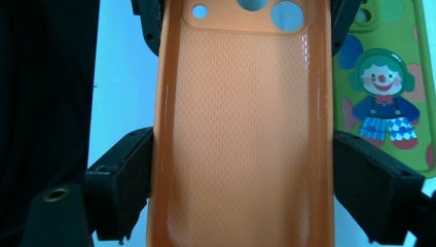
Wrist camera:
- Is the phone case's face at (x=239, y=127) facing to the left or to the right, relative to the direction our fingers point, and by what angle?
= Right by 2 deg.
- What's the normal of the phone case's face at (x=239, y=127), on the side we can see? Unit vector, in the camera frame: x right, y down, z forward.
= [0.03, -0.15, -0.99]
